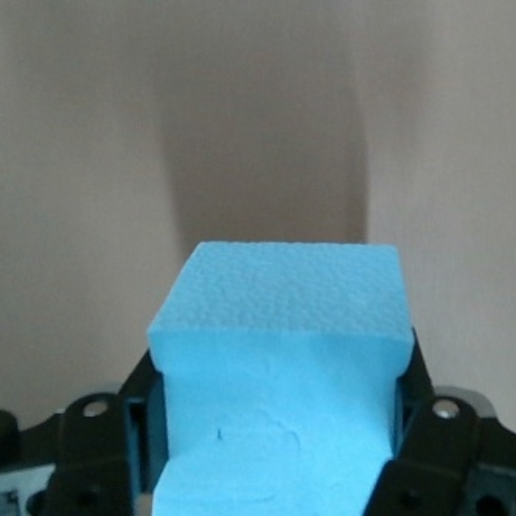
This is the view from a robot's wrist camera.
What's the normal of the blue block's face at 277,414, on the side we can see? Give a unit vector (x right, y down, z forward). [-0.11, 0.33, -0.94]
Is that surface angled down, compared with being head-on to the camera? yes
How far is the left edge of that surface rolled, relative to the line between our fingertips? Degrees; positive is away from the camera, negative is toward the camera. 0
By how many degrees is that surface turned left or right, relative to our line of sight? 5° left
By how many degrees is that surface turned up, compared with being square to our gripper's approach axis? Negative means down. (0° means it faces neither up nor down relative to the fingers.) -4
